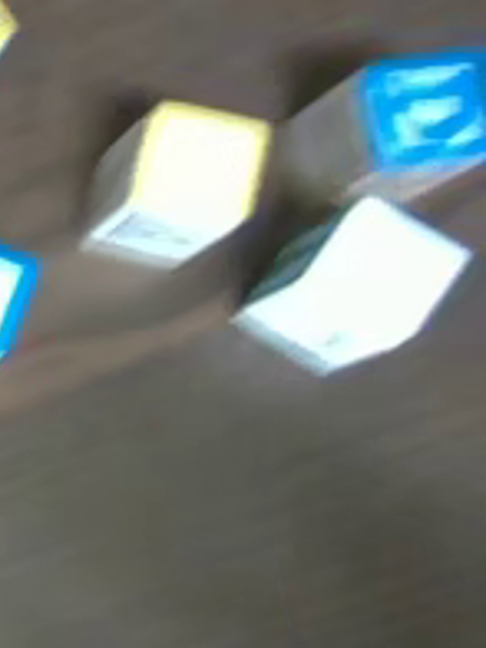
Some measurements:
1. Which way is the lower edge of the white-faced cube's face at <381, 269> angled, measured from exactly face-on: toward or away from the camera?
Toward
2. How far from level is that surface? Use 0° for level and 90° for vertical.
3 degrees
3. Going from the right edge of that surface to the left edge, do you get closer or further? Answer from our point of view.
Closer
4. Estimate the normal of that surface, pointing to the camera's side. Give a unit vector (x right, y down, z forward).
(0.47, -0.26, -0.85)
